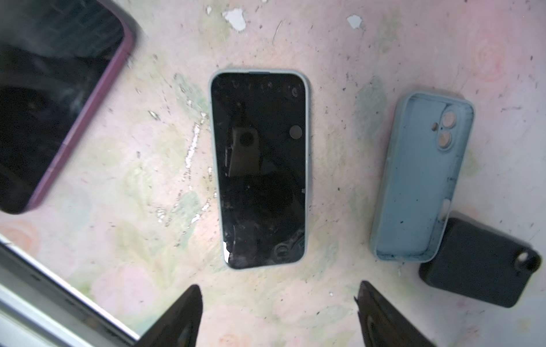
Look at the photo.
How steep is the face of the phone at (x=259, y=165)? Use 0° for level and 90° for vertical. 1 deg
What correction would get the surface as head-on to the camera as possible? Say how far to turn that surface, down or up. Turn it 7 deg up
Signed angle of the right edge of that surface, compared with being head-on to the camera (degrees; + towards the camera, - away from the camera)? -4
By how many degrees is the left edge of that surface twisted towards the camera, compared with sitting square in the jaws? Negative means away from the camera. 9
